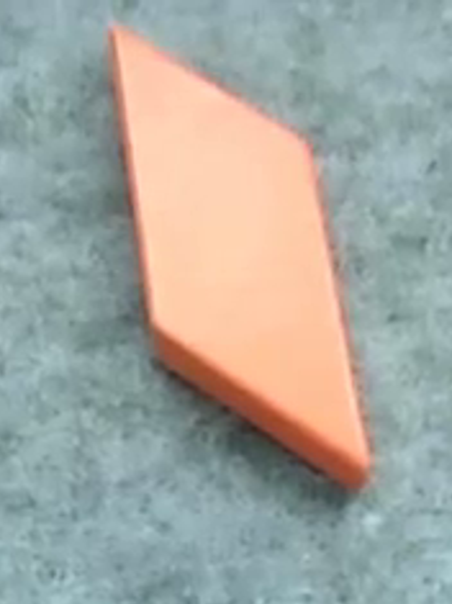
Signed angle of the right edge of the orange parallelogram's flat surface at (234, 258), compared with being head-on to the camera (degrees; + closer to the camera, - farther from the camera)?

0

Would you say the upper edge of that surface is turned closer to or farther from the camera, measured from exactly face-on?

farther

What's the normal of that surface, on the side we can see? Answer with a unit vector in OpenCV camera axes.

x=-0.01, y=-0.50, z=-0.86

